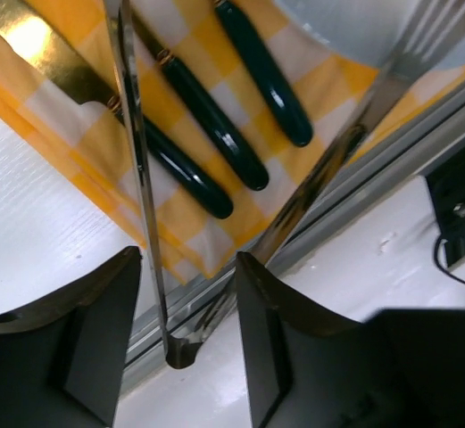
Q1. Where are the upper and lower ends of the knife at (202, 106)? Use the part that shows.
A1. (131, 14) and (264, 188)

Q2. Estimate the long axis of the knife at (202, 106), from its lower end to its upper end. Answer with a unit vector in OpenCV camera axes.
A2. (-0.55, -0.64, -0.53)

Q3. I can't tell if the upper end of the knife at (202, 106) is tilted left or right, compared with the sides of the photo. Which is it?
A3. left

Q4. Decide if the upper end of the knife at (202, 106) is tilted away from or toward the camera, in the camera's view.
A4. toward

